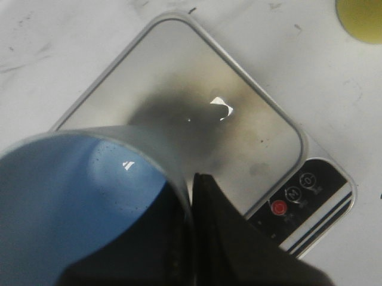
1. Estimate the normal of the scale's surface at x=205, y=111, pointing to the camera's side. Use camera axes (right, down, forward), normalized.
(-0.04, 0.09, -1.00)
